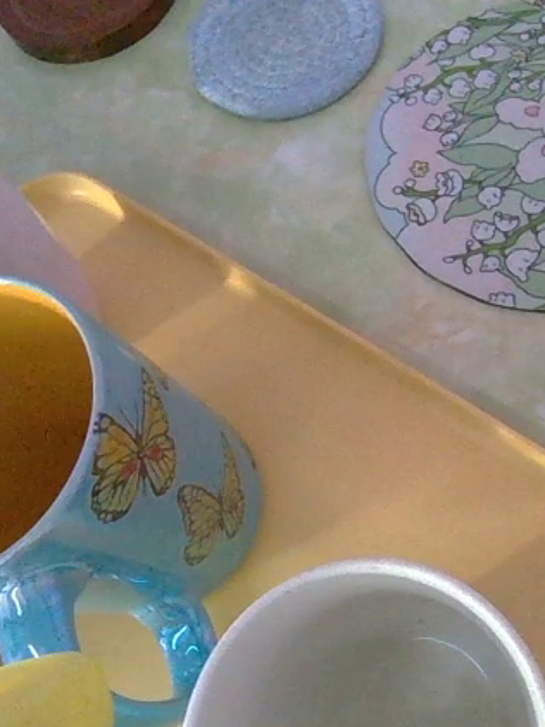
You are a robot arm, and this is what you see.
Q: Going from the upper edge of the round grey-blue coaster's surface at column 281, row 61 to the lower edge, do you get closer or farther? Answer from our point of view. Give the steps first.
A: Normal (right, down, forward): x=-0.33, y=-0.40, z=-0.85
Result: closer
